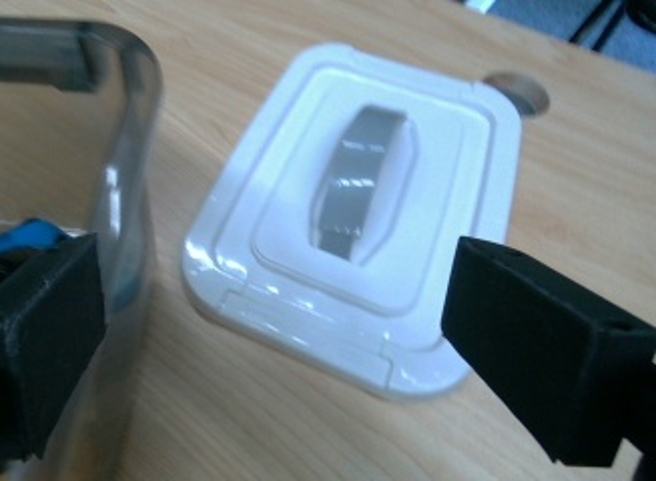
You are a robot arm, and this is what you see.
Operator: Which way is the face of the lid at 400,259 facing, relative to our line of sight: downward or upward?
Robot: Up.
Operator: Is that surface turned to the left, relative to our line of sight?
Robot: No.
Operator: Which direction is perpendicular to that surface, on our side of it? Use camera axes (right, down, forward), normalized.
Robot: (0.20, -0.49, -0.85)
